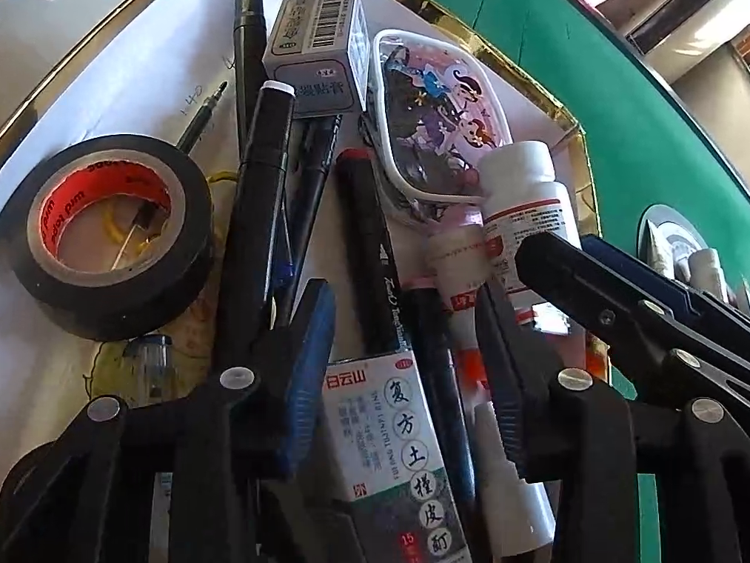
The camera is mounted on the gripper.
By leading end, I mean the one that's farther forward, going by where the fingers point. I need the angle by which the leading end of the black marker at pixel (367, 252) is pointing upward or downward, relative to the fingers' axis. 48 degrees up
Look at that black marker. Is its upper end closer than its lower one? no
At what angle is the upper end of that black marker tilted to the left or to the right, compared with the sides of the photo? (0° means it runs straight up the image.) 9 degrees left
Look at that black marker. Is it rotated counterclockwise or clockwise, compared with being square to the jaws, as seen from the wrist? CCW
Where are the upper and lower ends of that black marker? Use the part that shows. (352, 148) and (383, 355)
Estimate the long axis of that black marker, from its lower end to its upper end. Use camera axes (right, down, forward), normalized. x=-0.15, y=-0.96, z=0.26
